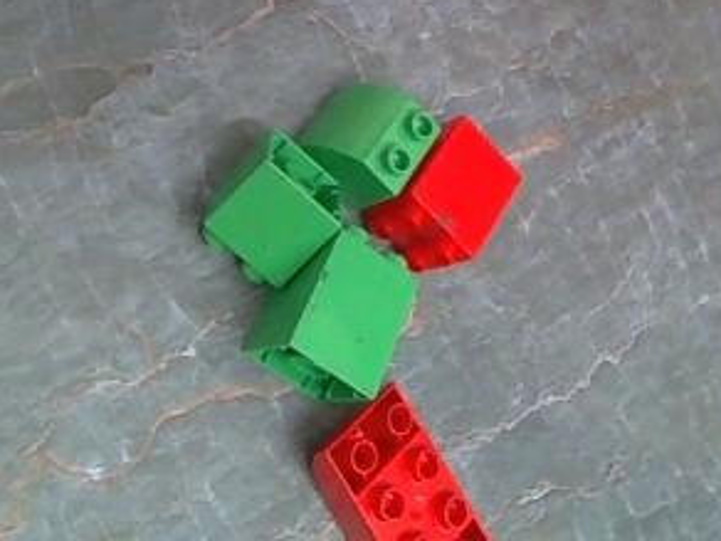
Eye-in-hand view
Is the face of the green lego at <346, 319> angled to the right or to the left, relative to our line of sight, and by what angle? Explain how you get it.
Normal (right, down, forward): x=0.51, y=-0.13, z=-0.85
Result: 30 deg right
